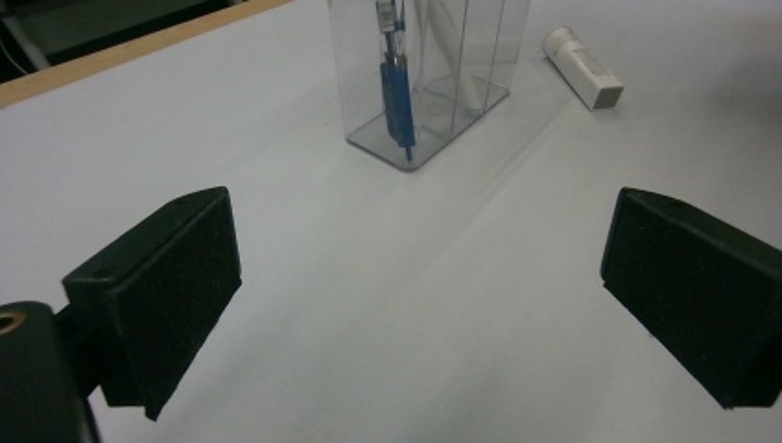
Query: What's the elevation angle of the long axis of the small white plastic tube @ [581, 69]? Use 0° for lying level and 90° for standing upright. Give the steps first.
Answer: Ends: lower [613, 106]; upper [550, 32]
Axis, upper to lower (right, down, forward): x=0.16, y=0.77, z=-0.61
Up: x=-0.03, y=-0.67, z=-0.74
Result: 4 degrees
